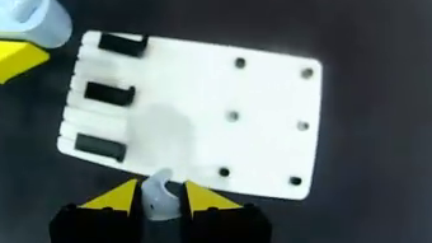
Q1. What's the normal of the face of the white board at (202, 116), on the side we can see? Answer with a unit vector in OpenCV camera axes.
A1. [0.01, -0.09, -1.00]

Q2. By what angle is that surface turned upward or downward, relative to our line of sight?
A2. up by 6°

